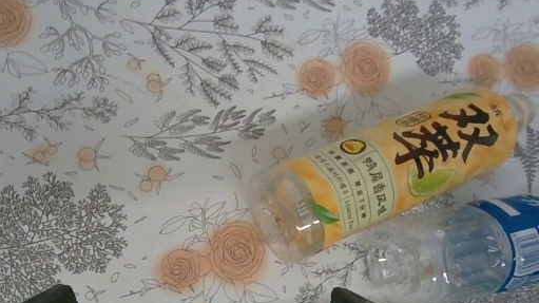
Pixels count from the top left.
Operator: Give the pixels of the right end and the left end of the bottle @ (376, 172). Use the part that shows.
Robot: (531, 101) and (257, 227)
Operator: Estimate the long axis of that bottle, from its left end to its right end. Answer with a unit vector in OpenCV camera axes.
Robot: x=0.85, y=-0.35, z=0.39
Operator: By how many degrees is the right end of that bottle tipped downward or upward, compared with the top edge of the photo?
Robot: 25 degrees up.
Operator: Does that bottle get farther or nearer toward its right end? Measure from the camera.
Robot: Farther.
